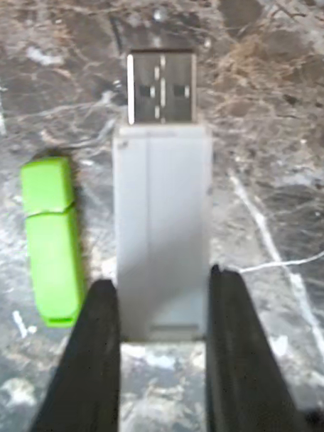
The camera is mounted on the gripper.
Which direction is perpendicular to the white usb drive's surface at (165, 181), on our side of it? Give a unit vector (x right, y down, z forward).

[0.04, 0.48, -0.88]

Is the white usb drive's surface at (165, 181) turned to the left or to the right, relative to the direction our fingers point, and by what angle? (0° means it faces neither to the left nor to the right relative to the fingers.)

3° right

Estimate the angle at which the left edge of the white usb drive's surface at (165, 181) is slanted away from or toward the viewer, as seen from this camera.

3° toward

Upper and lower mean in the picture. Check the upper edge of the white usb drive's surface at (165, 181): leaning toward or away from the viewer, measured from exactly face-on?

toward

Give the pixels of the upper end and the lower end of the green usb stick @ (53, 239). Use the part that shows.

(44, 158) and (62, 328)

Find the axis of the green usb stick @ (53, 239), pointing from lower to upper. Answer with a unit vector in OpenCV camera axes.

[-0.12, -0.94, -0.31]

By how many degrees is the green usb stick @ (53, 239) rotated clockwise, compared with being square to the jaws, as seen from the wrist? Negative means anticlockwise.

-8

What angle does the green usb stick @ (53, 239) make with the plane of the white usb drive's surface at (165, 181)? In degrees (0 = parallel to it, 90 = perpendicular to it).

11°

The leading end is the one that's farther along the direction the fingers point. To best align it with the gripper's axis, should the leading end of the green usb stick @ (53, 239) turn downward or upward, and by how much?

turn it 62° down

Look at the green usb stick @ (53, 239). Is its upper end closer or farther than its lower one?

closer

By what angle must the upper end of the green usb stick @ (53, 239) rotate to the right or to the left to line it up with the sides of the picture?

turn it 6° right

